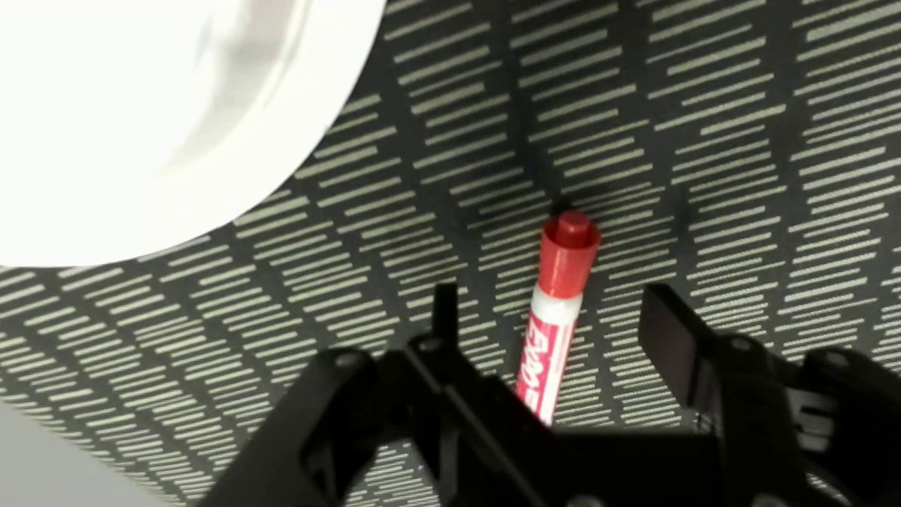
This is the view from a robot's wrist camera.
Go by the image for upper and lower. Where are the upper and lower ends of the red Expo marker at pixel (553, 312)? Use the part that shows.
(575, 207) and (531, 420)
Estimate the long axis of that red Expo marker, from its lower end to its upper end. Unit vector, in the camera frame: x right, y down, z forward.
[0.02, -0.77, -0.63]
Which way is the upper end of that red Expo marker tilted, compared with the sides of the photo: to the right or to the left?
right
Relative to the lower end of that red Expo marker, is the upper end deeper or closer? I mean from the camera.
closer
